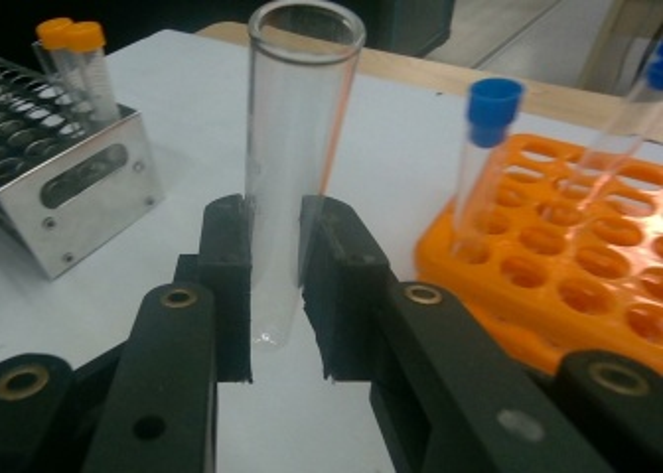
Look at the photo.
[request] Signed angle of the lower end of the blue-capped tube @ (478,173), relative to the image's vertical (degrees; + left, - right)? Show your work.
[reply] Ends: lower (462,260); upper (496,79)
Result: 11
